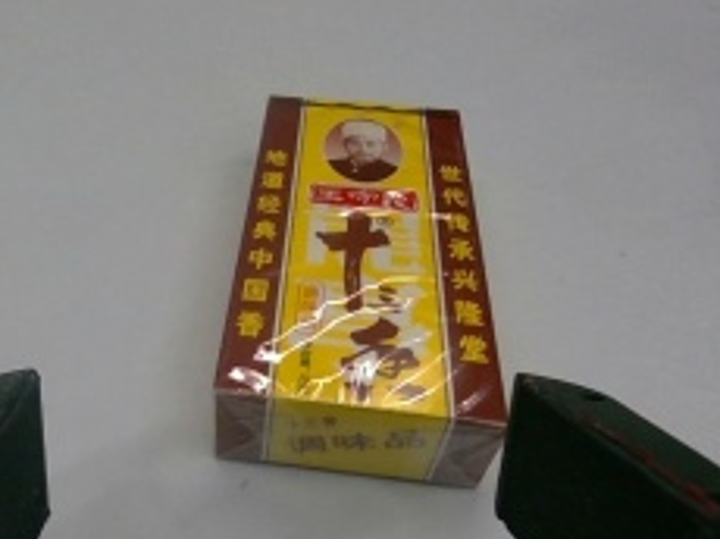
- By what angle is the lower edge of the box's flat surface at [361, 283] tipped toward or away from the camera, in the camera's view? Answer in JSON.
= {"direction": "toward", "degrees": 47}
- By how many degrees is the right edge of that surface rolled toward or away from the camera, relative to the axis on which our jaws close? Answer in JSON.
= {"direction": "none", "degrees": 0}
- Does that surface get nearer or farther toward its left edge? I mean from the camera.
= nearer
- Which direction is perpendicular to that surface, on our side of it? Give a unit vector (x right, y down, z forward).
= x=0.16, y=-0.74, z=-0.65
